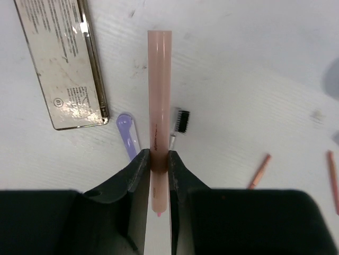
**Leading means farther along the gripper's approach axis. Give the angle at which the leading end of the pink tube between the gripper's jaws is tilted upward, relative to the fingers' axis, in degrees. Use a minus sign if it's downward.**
62

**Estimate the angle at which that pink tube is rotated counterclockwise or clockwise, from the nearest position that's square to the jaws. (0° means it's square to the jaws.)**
1° clockwise

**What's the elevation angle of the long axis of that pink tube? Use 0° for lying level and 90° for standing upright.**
3°

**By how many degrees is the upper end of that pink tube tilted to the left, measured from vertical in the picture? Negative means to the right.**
-1

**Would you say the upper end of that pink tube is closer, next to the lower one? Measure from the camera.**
yes

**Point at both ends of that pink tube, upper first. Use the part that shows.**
(x=160, y=31) and (x=158, y=212)

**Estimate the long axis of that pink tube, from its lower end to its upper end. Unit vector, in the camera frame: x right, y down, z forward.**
(0.03, -0.93, -0.37)

